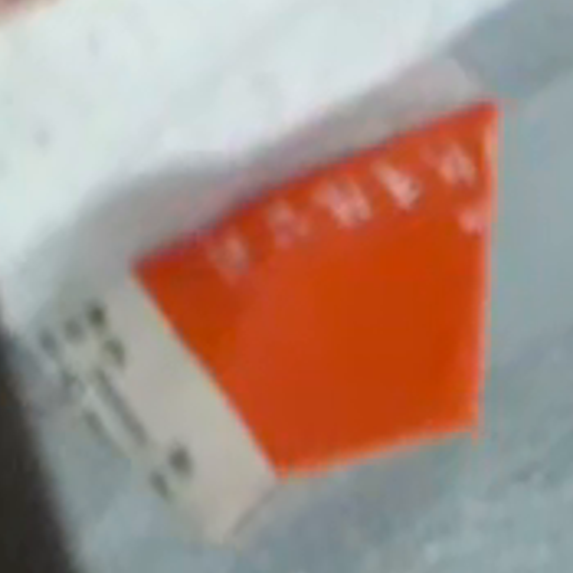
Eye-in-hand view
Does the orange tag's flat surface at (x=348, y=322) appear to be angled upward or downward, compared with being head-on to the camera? Downward
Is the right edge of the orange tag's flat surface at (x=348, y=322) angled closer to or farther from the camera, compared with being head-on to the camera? Farther from the camera
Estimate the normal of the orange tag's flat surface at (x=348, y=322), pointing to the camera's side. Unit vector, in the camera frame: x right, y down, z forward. [0.58, 0.58, -0.58]
